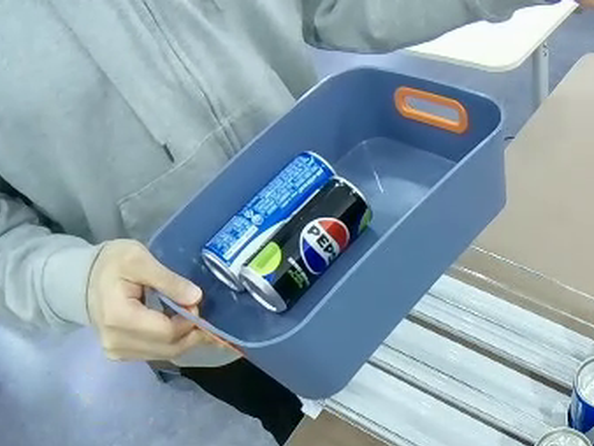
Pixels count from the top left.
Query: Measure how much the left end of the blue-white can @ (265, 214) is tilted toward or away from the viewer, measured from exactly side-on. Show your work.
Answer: Ends: left (210, 271); right (323, 160)
Axis, right to left (right, down, forward): [-0.67, 0.67, -0.32]
Result: Toward by 17 degrees.
